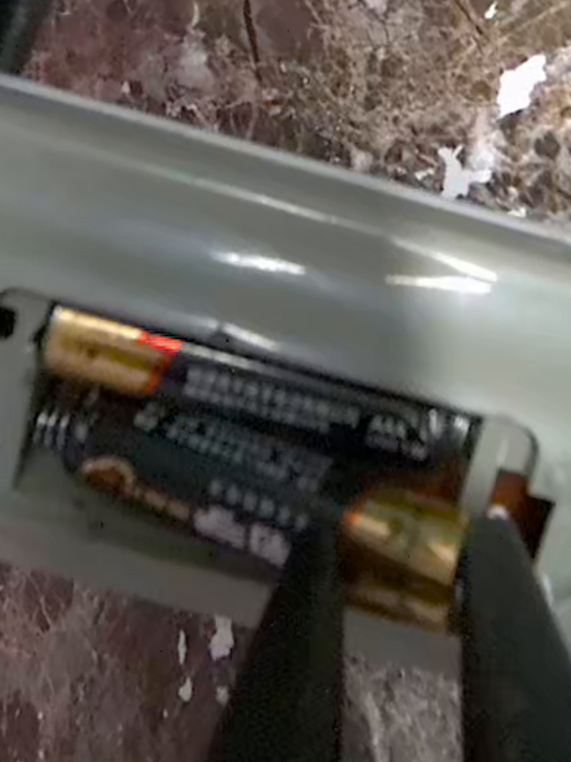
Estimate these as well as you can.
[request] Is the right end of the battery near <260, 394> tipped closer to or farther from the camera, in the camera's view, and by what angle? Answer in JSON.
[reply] {"direction": "none", "degrees": 0}
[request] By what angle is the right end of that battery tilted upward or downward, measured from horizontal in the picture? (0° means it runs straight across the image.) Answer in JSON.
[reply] {"direction": "down", "degrees": 16}
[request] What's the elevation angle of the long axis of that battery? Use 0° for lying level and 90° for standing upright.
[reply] 23 degrees
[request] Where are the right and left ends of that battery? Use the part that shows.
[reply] <473, 454> and <43, 333>
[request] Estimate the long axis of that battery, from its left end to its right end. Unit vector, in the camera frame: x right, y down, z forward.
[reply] [0.97, 0.26, 0.02]
